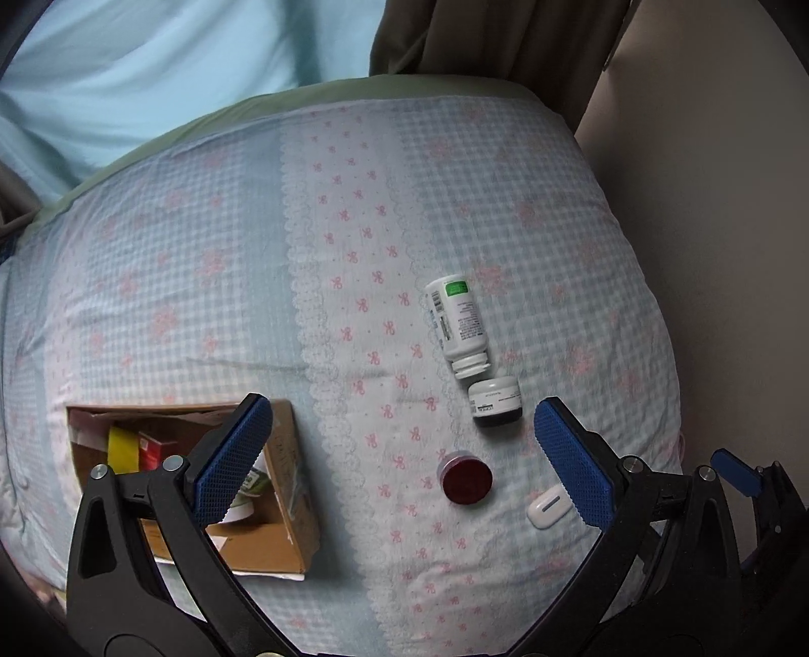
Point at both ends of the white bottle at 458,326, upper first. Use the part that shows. 444,276 and 472,376
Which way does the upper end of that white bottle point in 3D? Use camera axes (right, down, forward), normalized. [-0.26, -0.96, 0.10]
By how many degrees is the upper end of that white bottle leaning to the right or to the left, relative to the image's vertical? left by 16°
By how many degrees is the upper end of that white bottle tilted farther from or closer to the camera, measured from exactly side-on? farther by 4°
